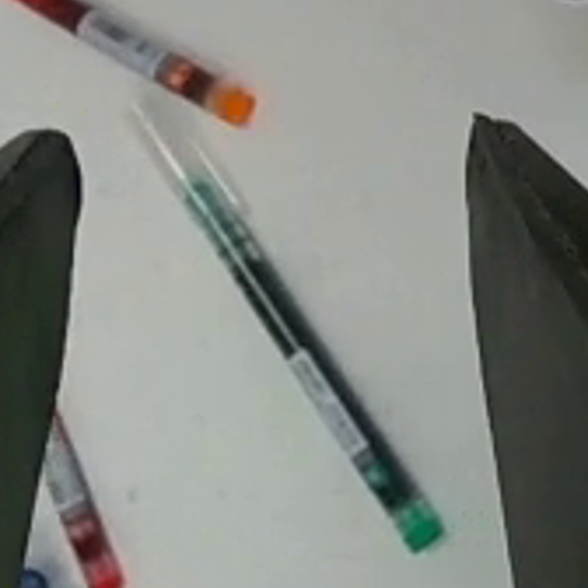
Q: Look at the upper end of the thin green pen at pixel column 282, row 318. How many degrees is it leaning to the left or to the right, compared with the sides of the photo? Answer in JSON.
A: {"direction": "left", "degrees": 32}
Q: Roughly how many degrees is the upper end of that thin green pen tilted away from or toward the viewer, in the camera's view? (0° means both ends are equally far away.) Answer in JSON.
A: {"direction": "away", "degrees": 10}
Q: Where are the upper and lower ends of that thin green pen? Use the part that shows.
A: column 146, row 101 and column 428, row 549
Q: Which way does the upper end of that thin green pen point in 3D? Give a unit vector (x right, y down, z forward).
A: x=-0.54, y=-0.83, z=0.17
